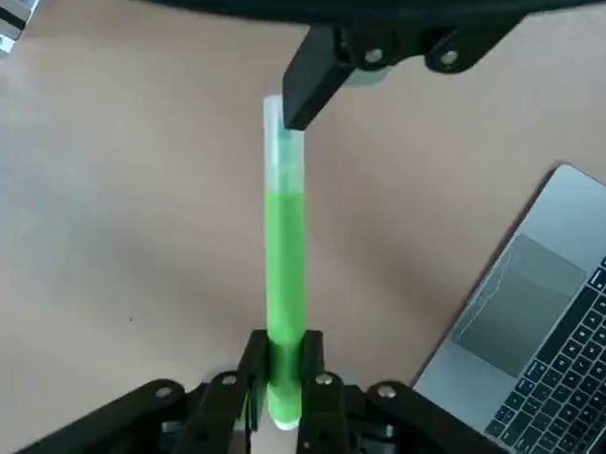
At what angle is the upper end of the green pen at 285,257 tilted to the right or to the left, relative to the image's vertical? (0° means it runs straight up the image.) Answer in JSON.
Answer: {"direction": "none", "degrees": 0}
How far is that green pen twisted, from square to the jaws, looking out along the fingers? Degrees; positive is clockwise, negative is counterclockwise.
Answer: 1
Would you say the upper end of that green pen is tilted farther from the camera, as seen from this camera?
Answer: no
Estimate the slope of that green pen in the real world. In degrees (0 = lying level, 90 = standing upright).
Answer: 2°
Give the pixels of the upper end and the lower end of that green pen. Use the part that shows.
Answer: 285,96 and 285,429
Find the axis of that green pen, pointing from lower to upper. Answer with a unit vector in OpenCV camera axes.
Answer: (0.01, -0.99, -0.11)
